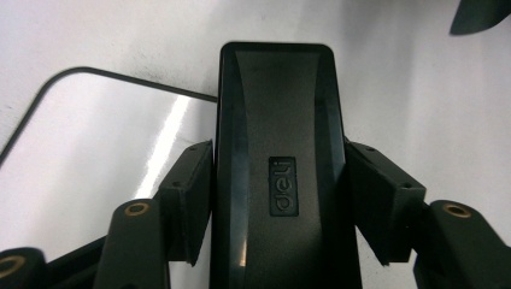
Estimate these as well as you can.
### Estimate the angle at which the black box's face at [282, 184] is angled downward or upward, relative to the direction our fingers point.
Up by 38°

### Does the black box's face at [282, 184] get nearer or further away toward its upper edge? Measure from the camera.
Further away

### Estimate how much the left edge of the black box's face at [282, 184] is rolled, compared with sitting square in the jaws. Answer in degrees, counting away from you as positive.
-4

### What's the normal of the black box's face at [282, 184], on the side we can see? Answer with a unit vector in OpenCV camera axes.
(0.07, -0.35, -0.94)

